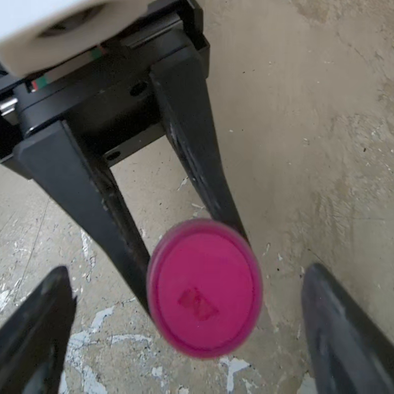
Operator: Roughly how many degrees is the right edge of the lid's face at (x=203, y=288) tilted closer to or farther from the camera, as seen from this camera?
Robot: farther by 3 degrees
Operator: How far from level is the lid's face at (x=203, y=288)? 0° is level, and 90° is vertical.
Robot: 11 degrees
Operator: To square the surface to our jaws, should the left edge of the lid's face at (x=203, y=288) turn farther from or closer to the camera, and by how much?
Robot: 0 degrees
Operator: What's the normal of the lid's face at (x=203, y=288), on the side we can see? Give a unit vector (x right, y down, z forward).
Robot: [0.03, -0.08, -1.00]
